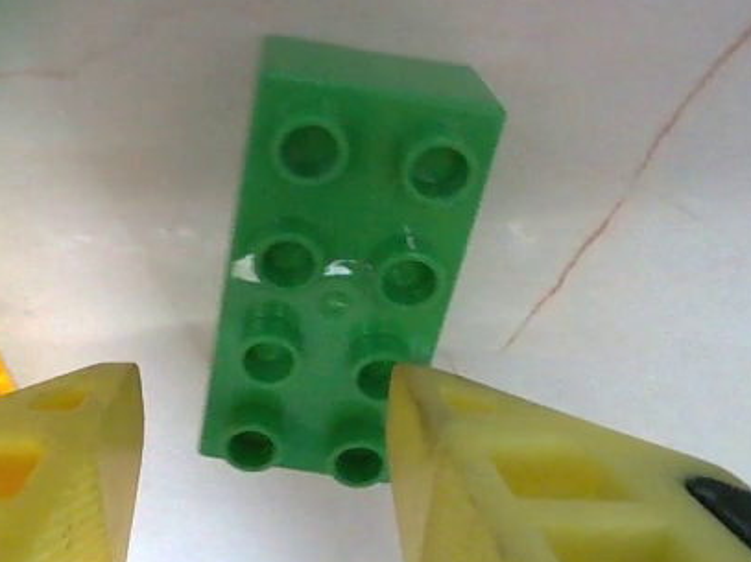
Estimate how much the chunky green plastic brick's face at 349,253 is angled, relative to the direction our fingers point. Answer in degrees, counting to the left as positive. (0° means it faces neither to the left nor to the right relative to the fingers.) 3
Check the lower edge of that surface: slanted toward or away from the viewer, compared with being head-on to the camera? Away from the viewer.
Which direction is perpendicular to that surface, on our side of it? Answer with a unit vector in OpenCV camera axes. x=0.09, y=0.51, z=-0.85
